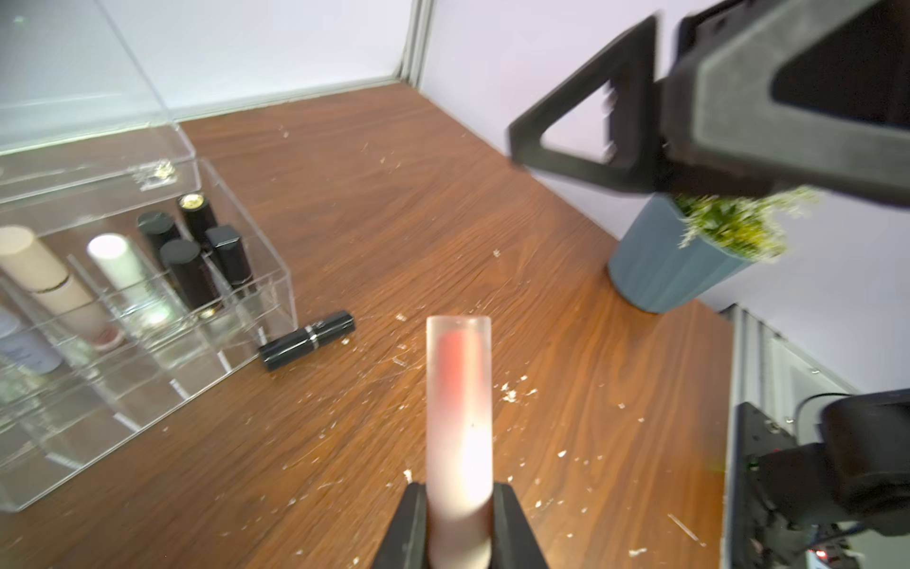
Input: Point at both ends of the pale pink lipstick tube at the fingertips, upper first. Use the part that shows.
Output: [460, 316] and [460, 568]
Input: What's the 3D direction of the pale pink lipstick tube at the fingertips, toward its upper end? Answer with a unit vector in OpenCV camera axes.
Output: [0.00, -0.98, 0.21]
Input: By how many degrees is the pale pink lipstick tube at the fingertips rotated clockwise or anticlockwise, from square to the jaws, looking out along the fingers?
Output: 0 degrees.
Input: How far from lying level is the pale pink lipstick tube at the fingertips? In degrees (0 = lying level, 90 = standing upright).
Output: 27 degrees.
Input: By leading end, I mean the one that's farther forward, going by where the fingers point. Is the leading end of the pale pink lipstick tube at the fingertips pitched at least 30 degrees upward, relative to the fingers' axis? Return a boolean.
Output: True
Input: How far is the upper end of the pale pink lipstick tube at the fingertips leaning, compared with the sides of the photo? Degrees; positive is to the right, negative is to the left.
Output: 0
